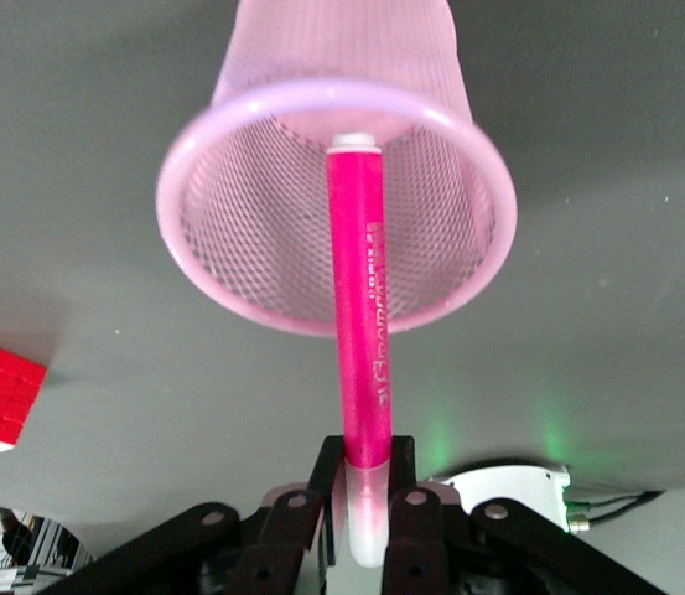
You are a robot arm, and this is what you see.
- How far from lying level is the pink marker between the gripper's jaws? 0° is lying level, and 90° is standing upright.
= 39°
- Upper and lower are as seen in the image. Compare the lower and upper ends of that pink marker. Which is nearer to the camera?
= upper
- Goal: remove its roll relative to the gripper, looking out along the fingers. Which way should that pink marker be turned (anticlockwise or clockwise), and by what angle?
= 0°
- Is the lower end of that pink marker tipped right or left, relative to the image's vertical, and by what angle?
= 2° right
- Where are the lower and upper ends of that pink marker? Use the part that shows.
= x=373, y=565 and x=355, y=133
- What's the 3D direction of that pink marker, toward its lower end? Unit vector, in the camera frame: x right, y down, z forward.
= x=0.05, y=0.97, z=0.24
